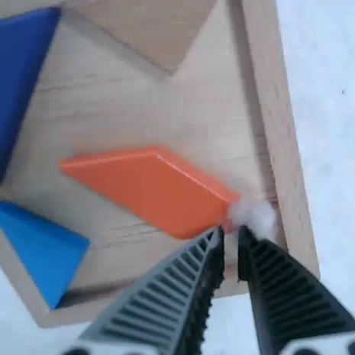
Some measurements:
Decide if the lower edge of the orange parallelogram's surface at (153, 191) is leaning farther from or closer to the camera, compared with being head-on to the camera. Farther.
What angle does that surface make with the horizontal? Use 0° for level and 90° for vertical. 4 degrees.
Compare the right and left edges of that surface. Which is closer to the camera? Right.
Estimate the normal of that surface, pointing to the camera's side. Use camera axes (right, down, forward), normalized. x=-0.18, y=0.43, z=-0.88
